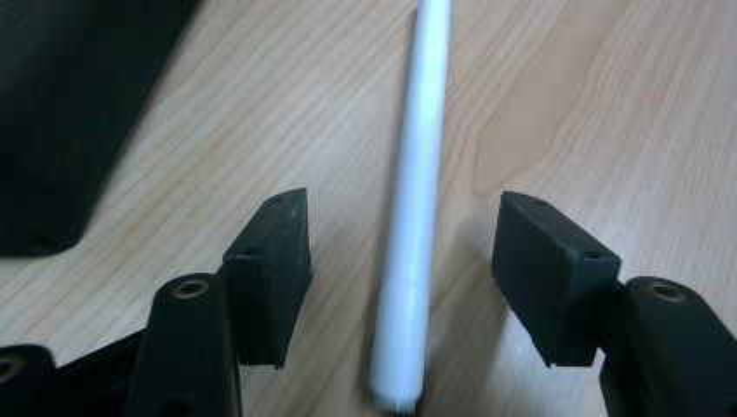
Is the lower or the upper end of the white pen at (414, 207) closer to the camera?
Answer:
lower
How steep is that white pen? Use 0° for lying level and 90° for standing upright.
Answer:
2 deg
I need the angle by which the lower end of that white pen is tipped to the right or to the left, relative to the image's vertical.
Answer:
left by 6 deg
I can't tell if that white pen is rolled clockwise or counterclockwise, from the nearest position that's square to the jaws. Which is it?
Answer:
CW
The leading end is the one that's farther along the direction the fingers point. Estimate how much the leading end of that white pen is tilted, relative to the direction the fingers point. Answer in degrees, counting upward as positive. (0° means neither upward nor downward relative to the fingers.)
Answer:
49
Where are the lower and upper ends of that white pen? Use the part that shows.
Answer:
(393, 411) and (435, 0)
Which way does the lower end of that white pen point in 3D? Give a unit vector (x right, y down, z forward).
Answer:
[-0.14, 0.91, -0.40]
